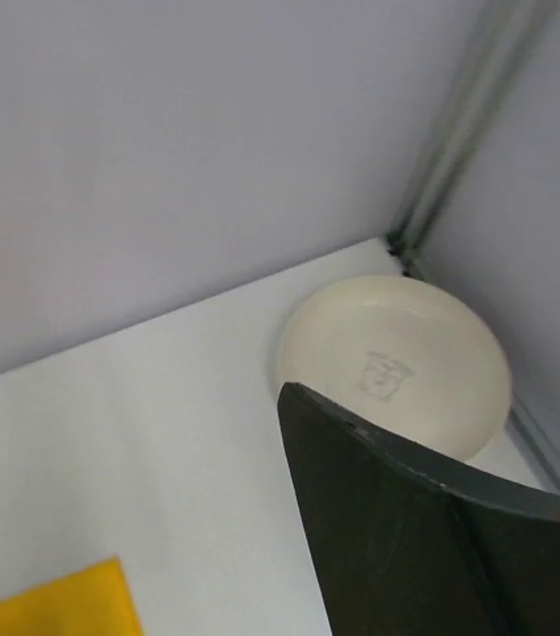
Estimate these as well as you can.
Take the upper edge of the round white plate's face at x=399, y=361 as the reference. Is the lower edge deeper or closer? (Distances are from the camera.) Closer
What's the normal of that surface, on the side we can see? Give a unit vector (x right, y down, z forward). [0.06, -0.45, -0.89]
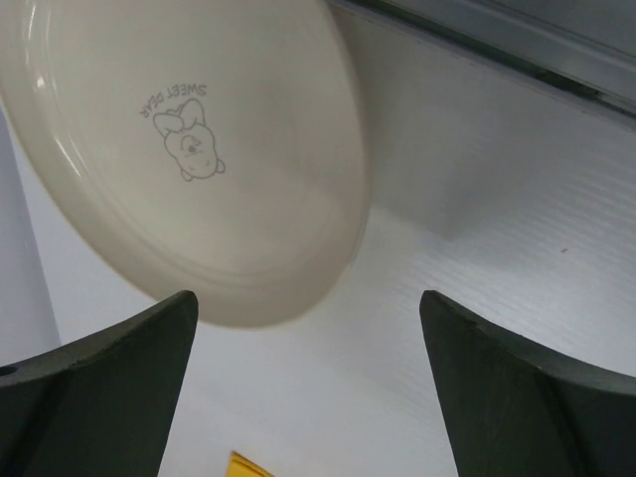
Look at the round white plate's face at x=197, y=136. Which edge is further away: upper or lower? The lower edge
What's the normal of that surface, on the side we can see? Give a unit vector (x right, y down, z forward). [-0.43, 0.49, -0.76]
